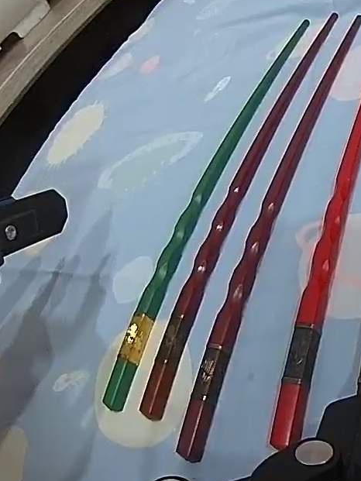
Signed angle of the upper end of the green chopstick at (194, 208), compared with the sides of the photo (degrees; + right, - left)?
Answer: 27
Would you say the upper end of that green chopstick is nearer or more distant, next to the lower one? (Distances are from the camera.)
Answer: More distant.
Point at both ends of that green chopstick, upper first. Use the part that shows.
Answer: (307, 20) and (110, 409)
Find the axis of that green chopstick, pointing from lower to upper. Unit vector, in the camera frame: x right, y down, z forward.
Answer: x=0.42, y=-0.83, z=0.36
